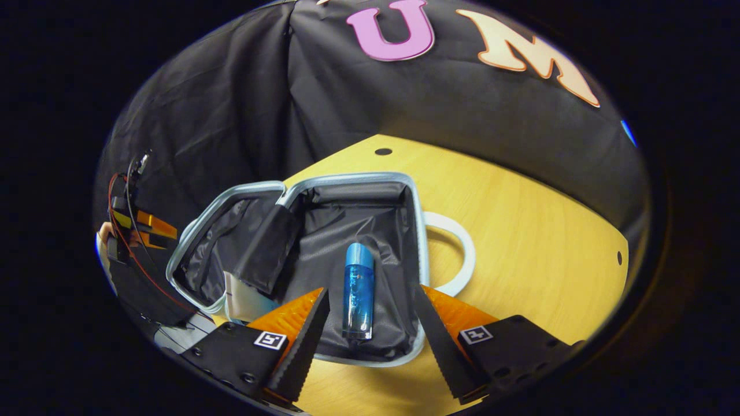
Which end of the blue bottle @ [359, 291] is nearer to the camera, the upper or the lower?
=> The lower end.
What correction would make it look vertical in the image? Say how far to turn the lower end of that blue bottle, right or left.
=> Turn it right by 2 degrees.
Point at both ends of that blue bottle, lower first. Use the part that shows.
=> [357, 339] and [361, 243]
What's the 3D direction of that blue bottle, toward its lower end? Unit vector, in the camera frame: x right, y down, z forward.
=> x=-0.01, y=0.74, z=-0.67
